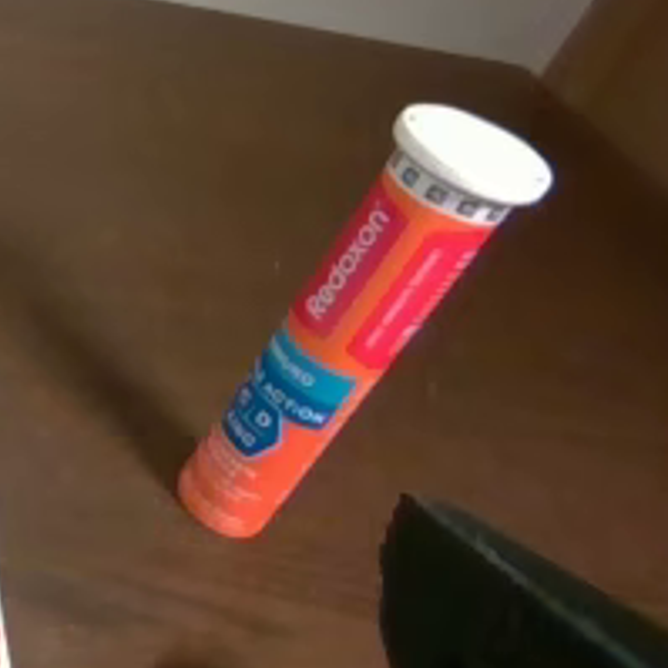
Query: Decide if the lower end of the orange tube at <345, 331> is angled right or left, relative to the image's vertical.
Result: Left
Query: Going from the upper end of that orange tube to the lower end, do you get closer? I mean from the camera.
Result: Nope
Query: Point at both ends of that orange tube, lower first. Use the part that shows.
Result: <207, 525> and <490, 125>
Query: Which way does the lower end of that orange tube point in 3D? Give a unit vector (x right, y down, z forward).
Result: [-0.44, 0.69, 0.58]
